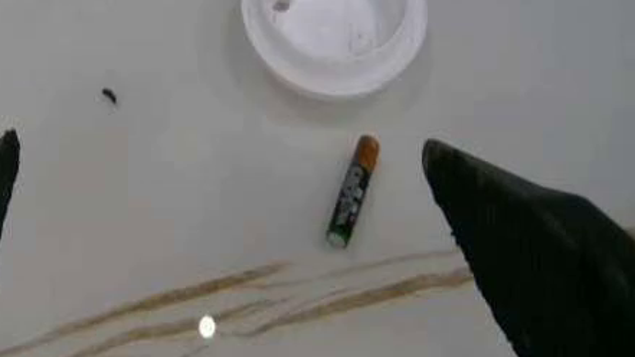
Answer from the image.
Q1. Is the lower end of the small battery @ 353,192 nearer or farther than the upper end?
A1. Nearer.

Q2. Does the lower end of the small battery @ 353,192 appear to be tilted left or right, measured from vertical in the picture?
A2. Left.

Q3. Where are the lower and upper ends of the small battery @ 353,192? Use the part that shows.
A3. 333,247 and 372,136

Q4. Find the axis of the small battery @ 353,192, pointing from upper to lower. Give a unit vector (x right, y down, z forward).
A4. x=-0.39, y=0.80, z=-0.45

